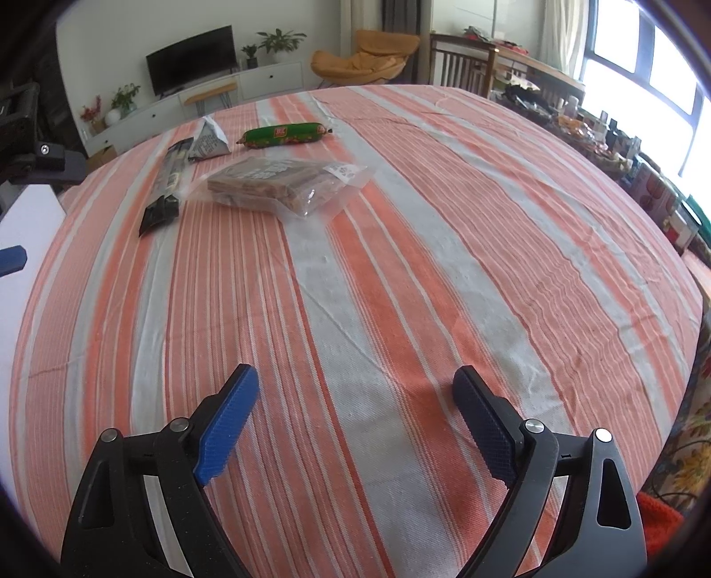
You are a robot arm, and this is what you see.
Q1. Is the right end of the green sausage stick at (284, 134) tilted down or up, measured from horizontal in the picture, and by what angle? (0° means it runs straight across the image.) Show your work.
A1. Ends: right (332, 130); left (237, 142)
Result: Up by 7 degrees.

